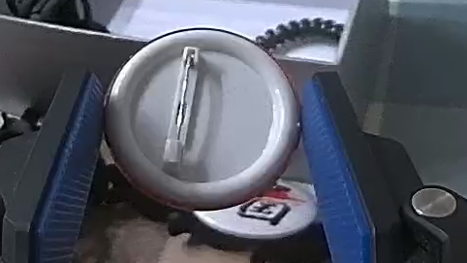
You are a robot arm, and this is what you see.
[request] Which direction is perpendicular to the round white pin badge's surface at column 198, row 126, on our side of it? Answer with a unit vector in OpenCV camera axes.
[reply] [0.00, -0.30, -0.96]
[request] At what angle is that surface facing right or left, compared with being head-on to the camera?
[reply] 3 degrees left
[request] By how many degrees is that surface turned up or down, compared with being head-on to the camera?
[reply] 18 degrees up
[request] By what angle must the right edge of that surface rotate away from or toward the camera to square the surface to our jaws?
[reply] turn it 3 degrees away from the camera
